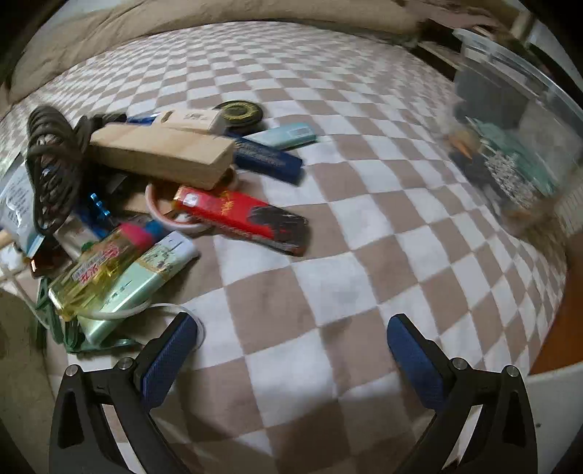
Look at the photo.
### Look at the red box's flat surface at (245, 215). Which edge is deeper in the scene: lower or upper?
upper

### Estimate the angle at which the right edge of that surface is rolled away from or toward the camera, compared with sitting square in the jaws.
15° away

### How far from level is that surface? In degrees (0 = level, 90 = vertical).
9°

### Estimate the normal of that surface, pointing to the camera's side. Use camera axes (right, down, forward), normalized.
x=0.25, y=-0.39, z=-0.89

